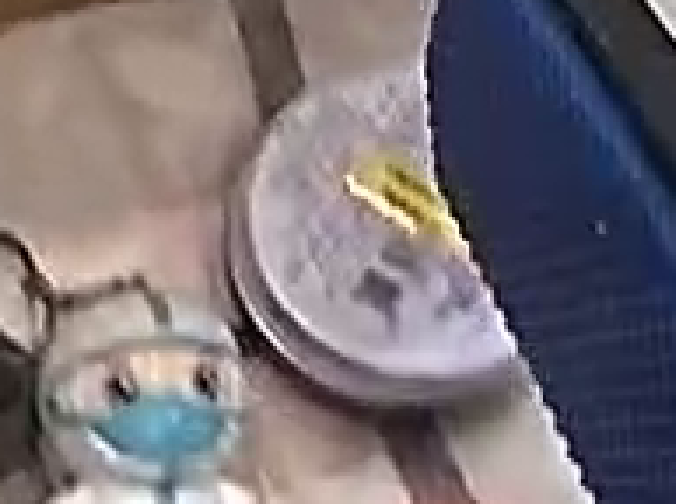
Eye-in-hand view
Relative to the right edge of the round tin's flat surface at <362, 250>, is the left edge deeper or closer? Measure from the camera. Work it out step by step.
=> Normal (right, down, forward): [0.20, -0.40, -0.89]
Result: Closer
